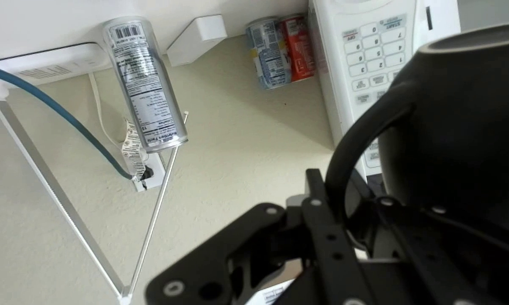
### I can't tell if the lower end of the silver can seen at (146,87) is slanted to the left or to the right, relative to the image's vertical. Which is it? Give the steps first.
Ends: lower (165,149); upper (124,16)
Result: To the right.

